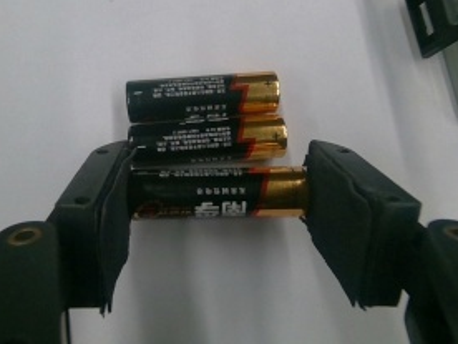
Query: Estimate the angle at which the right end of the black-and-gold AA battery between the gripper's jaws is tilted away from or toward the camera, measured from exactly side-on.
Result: 5 deg away from the camera
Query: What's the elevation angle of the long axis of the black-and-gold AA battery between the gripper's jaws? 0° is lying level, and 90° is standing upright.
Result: 2 deg
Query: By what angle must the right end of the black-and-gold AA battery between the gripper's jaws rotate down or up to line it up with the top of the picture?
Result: turn it 1 deg down
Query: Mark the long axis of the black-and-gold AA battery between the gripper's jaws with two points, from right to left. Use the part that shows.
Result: column 307, row 192 and column 128, row 194
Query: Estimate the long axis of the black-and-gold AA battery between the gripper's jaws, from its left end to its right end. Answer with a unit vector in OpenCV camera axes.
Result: x=0.99, y=-0.02, z=0.11
